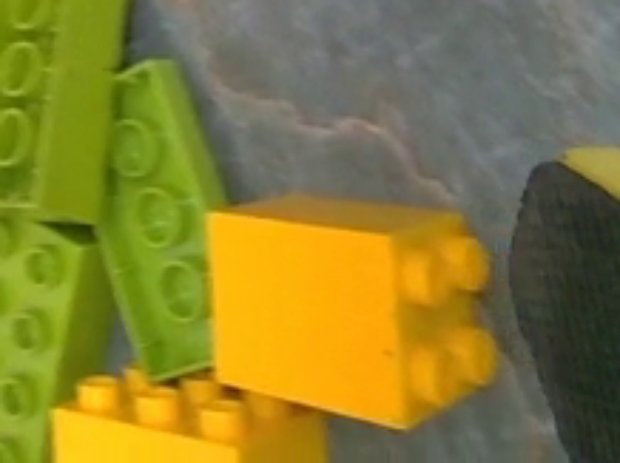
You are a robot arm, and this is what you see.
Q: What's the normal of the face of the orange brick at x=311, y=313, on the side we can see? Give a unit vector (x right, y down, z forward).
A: x=-0.48, y=0.17, z=-0.86
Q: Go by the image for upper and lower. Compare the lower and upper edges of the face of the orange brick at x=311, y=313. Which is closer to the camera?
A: The upper edge
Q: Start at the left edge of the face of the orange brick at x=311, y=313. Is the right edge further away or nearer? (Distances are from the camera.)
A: Nearer
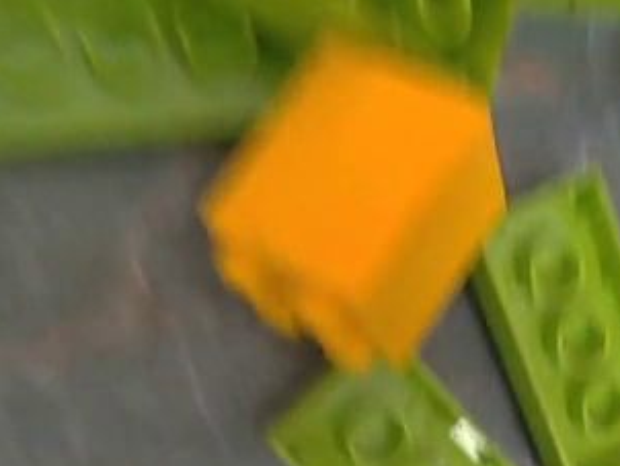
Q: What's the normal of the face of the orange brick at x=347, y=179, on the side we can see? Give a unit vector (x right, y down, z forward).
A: x=-0.33, y=-0.38, z=-0.86
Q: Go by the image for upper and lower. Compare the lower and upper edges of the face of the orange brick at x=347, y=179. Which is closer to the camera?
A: The lower edge
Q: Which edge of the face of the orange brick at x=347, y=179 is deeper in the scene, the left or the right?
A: The left edge
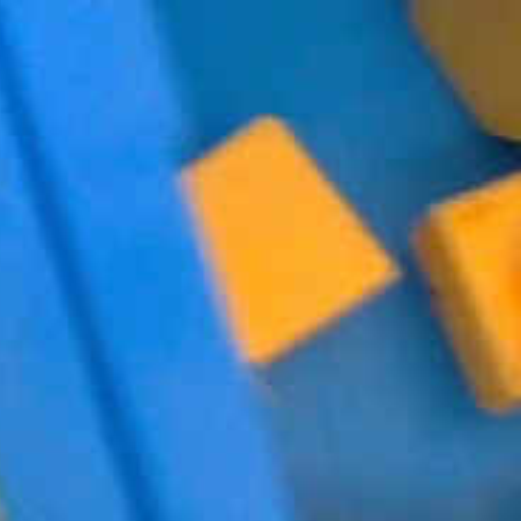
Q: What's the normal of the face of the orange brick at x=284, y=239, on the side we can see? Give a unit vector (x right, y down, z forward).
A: x=0.35, y=-0.33, z=-0.88
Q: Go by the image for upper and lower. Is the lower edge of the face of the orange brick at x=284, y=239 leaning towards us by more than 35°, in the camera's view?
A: No
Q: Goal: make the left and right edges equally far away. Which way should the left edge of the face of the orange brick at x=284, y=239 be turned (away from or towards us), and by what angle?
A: Turn it away from us by 23°
